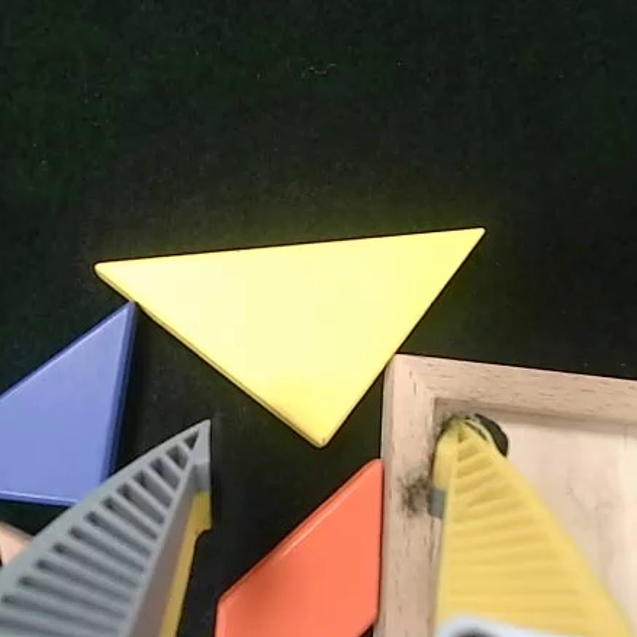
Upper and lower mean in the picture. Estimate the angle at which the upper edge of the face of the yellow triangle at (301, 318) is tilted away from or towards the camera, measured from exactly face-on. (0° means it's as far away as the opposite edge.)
15 deg away from the camera
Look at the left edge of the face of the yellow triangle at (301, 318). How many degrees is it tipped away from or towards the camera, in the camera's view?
7 deg towards the camera
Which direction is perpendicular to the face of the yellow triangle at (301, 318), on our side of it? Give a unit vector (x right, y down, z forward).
(0.14, -0.26, -0.95)
